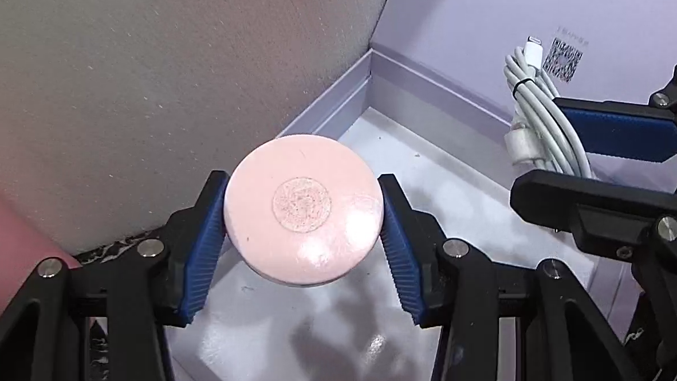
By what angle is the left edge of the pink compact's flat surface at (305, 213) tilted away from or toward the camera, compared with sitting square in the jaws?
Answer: away by 1°
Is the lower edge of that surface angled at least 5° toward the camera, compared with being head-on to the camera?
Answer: yes
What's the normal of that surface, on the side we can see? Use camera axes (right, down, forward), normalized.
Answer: x=0.09, y=-0.35, z=-0.93
